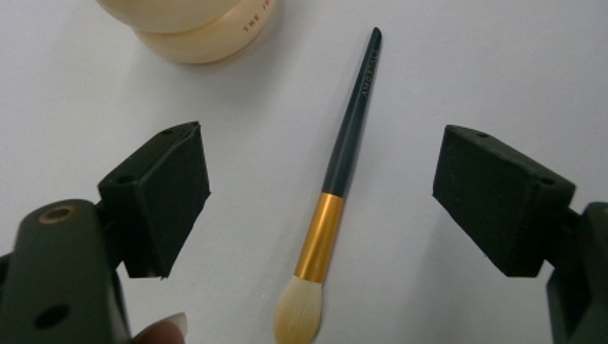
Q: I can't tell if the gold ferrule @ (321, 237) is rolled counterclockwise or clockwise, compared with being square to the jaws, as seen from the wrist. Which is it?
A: Clockwise.
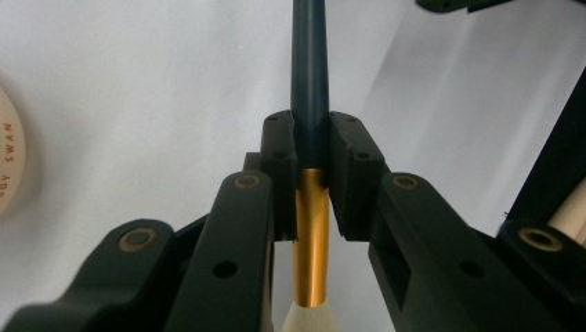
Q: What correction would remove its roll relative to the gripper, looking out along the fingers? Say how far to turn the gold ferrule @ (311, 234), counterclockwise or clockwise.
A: Turn it clockwise by 1°.
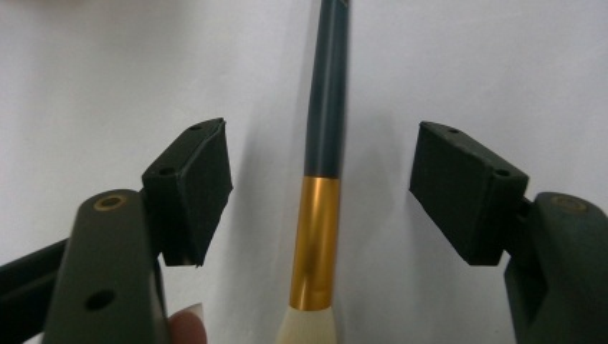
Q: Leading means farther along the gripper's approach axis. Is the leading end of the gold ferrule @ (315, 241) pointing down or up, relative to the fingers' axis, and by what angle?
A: Up by 74°.
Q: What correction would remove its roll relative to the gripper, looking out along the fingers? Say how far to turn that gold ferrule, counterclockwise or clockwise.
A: Turn it counterclockwise by 5°.
